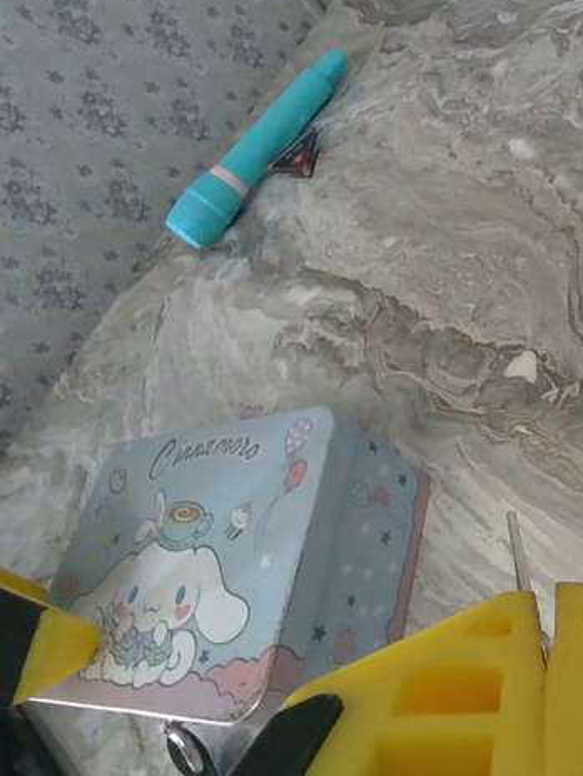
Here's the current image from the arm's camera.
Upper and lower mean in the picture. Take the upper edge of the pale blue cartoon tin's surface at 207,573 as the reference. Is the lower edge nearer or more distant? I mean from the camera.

nearer

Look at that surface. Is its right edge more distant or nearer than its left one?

nearer

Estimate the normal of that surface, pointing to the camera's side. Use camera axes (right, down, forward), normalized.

[-0.70, -0.45, -0.55]

